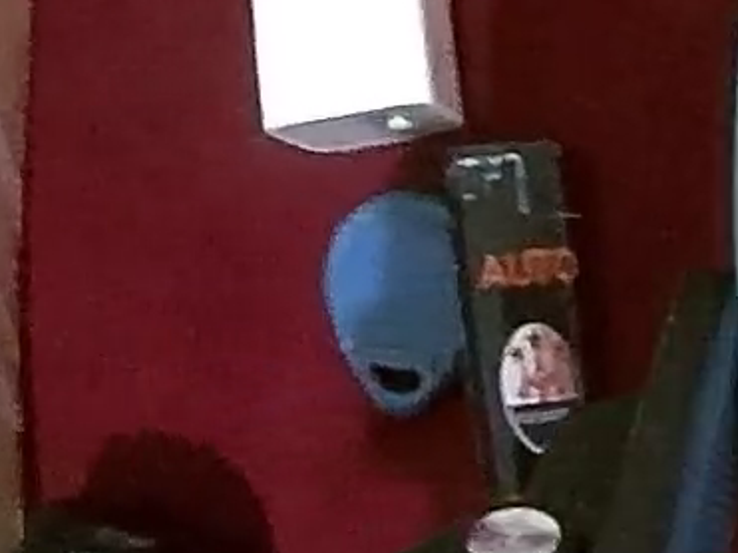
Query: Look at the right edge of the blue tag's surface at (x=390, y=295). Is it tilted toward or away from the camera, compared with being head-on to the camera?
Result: toward
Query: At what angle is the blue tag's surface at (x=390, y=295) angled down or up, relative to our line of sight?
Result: up by 3°
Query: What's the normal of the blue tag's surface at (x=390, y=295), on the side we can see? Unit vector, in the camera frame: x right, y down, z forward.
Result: [-0.37, -0.06, -0.93]
